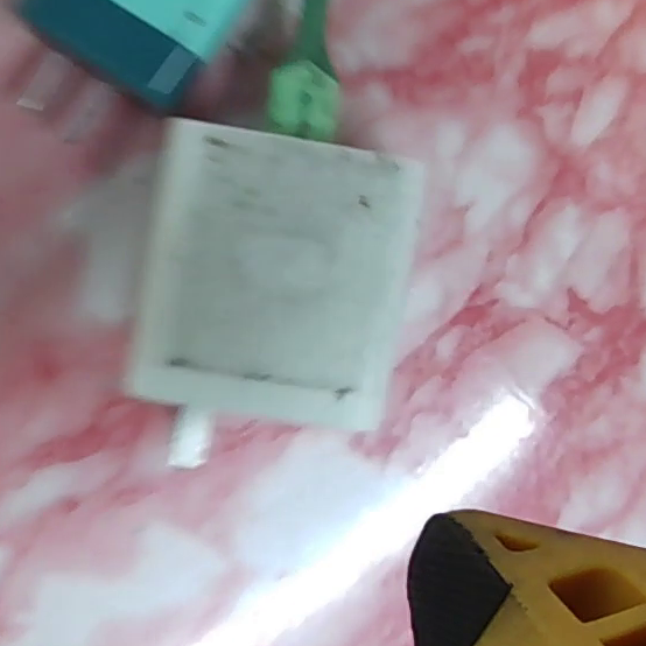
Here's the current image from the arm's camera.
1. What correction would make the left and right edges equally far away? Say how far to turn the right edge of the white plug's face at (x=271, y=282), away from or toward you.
Turn it toward me by 5°
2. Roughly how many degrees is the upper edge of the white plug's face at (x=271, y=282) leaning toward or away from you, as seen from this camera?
Toward by 5°
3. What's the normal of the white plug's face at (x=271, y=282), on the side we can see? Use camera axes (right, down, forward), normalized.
(0.15, 0.13, -0.98)
